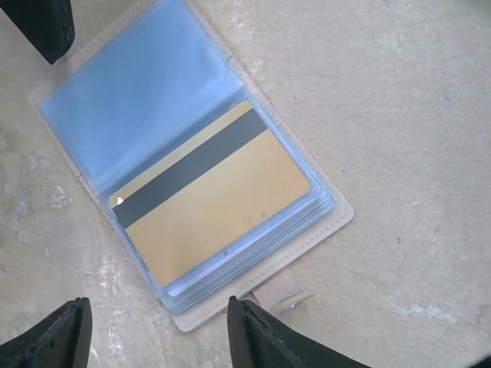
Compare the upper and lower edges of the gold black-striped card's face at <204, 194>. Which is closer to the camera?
the lower edge

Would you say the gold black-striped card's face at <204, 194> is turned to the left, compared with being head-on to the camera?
yes

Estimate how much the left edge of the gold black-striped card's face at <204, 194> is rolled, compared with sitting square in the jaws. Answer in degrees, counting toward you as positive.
-16

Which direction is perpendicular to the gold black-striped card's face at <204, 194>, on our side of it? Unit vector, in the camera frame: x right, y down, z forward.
[-0.09, -0.18, -0.98]

